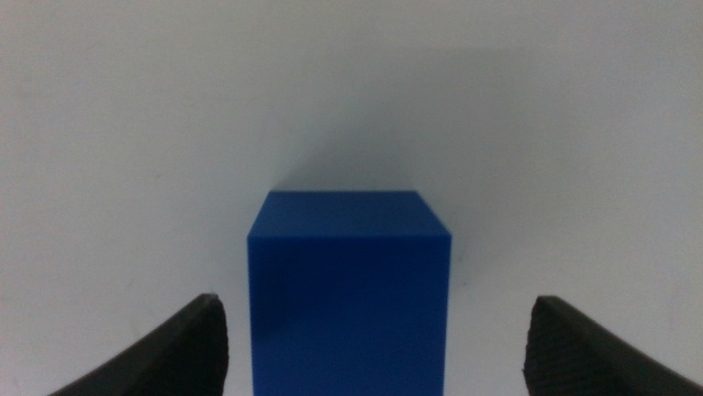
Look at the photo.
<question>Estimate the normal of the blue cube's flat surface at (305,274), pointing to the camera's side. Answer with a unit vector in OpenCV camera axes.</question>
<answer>x=0.07, y=0.21, z=-0.98</answer>
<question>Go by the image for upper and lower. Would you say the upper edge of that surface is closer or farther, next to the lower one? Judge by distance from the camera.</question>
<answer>Closer.</answer>
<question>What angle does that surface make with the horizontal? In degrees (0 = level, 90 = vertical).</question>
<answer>3°.</answer>
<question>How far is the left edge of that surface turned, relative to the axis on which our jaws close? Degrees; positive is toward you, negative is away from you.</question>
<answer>4</answer>
